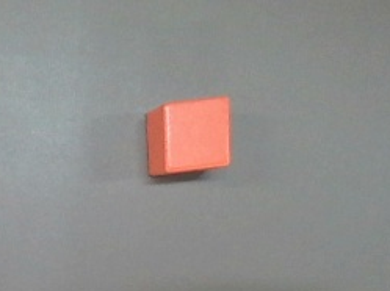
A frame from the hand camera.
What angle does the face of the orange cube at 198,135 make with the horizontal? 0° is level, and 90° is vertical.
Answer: 0°
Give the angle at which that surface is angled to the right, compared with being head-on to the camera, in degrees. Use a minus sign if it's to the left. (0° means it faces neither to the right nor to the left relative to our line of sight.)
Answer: 19
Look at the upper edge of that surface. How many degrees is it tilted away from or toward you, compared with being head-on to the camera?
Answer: 6° away from me
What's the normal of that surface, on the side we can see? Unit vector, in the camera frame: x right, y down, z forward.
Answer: (0.32, -0.08, -0.94)
